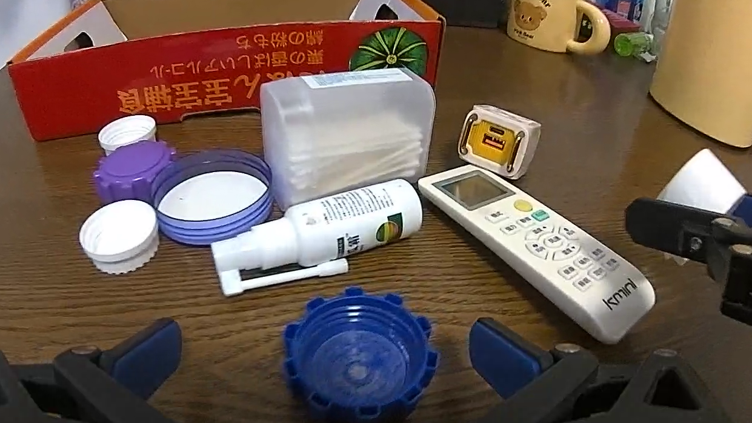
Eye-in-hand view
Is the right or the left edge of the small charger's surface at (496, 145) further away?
Left.
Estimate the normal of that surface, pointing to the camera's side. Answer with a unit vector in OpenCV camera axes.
(-0.50, 0.17, -0.85)
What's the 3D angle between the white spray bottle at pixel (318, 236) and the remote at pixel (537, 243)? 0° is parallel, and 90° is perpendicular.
83°.
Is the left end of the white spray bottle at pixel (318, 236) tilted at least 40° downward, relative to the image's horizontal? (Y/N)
N
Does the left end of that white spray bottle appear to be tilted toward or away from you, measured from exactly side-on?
Toward.
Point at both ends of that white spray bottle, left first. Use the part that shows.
(217, 274) and (419, 197)
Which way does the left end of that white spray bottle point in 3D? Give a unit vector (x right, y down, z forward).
(-0.90, 0.34, -0.27)
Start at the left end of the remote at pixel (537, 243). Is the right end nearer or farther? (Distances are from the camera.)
Nearer.
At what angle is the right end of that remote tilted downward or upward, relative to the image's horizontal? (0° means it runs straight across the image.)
37° down.
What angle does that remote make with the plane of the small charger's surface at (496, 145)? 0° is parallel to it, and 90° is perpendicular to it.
23°.
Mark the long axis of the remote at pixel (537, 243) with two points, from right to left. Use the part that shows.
(641, 324) and (428, 165)
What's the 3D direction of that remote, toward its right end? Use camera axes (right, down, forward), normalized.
(0.54, 0.48, -0.69)
